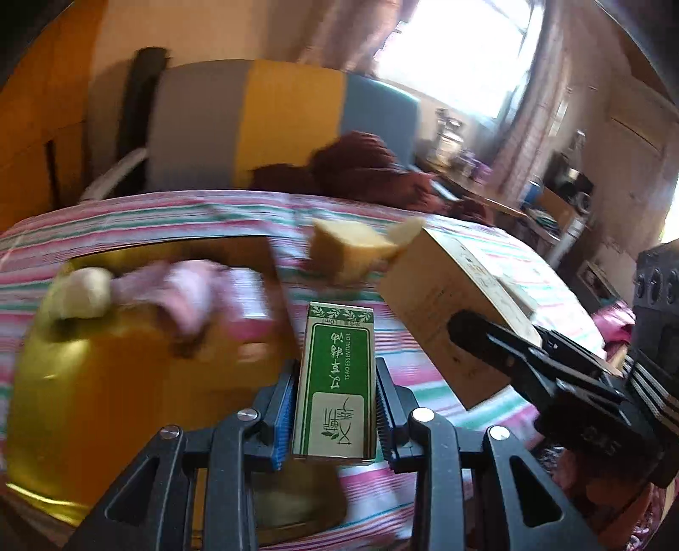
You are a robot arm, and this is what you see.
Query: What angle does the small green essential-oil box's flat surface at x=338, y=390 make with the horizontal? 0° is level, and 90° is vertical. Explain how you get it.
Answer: Normal (right, down, forward): [0.11, -0.66, -0.74]
Up: [0.23, -0.75, -0.62]
Result: 11°
